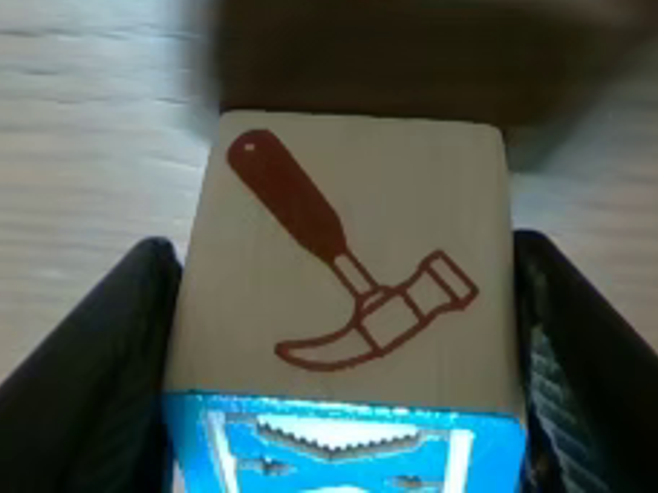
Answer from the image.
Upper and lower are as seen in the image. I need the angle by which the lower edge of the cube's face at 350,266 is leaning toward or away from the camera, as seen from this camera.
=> 28° toward
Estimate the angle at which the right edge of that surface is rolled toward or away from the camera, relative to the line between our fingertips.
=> 0°
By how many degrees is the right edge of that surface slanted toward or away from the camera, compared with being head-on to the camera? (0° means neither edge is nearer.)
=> 1° away
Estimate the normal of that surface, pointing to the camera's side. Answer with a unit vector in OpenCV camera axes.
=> [0.00, -0.49, -0.87]
